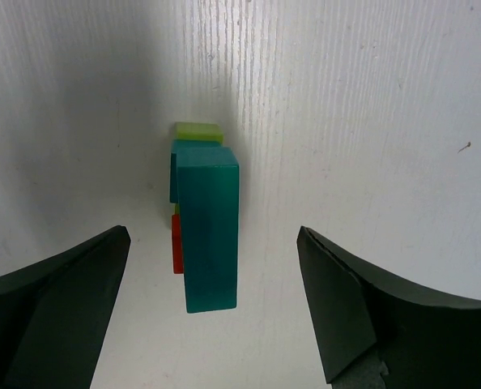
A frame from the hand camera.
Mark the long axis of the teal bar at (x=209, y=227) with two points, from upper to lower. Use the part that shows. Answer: (x=207, y=147) and (x=211, y=311)
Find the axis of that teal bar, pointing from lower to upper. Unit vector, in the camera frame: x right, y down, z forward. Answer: (0.02, -0.92, -0.40)
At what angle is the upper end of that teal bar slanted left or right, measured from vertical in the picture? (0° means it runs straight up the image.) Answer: left by 1°
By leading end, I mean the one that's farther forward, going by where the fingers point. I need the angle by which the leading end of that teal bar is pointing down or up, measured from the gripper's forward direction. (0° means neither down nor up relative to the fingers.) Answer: up by 64°
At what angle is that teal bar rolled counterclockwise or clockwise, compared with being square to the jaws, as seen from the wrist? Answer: 0°
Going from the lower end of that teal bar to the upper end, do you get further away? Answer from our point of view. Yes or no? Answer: no
